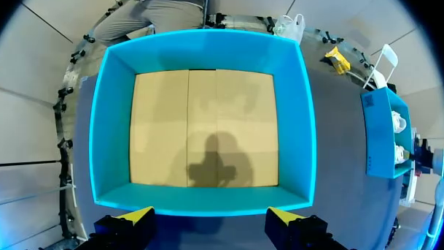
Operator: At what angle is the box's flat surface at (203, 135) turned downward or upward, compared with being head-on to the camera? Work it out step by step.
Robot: Normal (right, down, forward): x=0.08, y=-0.17, z=-0.98
Result: Upward by 6°
